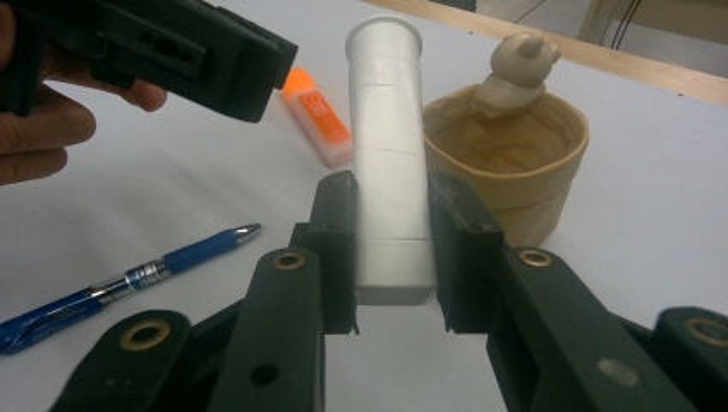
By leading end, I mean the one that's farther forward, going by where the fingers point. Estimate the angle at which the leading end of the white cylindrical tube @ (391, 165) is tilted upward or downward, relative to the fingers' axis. 47° upward.
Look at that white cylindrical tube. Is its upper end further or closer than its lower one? Further.
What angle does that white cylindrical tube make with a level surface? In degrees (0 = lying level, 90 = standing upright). 18°.
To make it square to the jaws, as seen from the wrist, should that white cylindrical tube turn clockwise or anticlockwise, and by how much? Turn it 4° clockwise.
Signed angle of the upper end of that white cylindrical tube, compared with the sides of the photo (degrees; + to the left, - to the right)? 5
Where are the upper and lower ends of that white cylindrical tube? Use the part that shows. (377, 16) and (403, 305)
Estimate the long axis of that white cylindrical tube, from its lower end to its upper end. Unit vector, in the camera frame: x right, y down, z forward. (-0.05, -0.91, 0.42)
